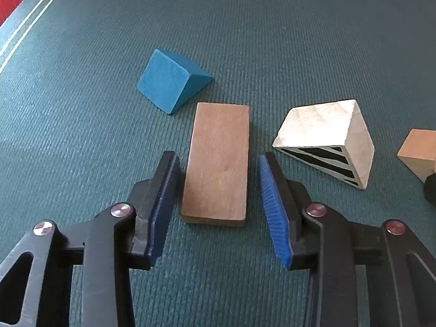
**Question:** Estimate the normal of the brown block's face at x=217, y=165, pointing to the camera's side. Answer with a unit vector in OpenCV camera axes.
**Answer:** [-0.02, -0.37, -0.93]

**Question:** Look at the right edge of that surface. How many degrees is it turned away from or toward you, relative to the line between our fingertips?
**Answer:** Toward me by 1°.

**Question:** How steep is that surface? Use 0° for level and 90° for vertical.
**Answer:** 4°.

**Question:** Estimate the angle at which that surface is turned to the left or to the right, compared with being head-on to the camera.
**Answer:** To the left by 1°.

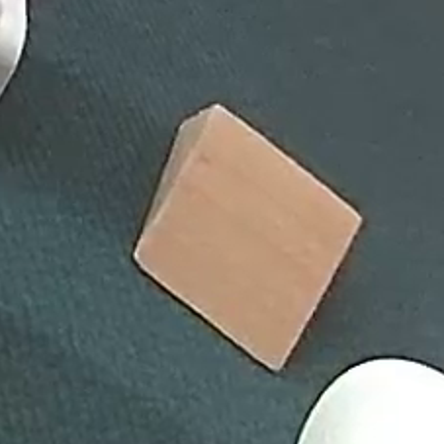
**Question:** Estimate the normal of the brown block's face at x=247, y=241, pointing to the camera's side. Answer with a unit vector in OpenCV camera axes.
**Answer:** [0.25, -0.05, -0.97]

